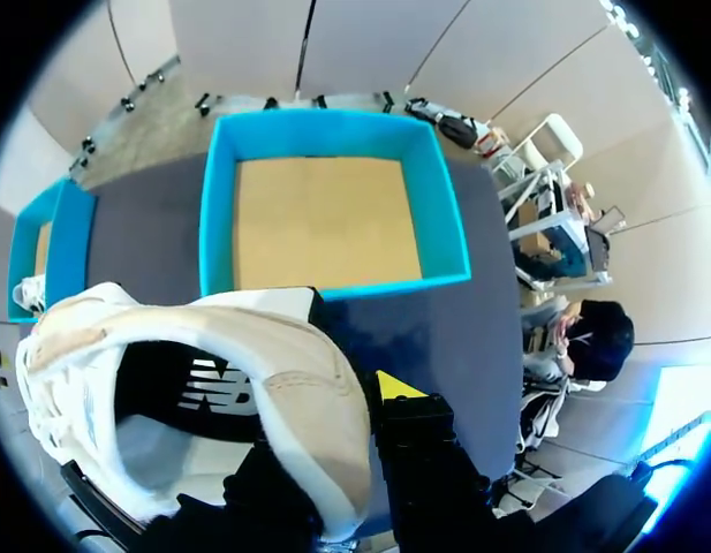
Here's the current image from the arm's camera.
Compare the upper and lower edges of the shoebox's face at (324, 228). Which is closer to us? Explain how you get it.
Normal (right, down, forward): (0.25, -0.14, -0.96)
Result: the lower edge
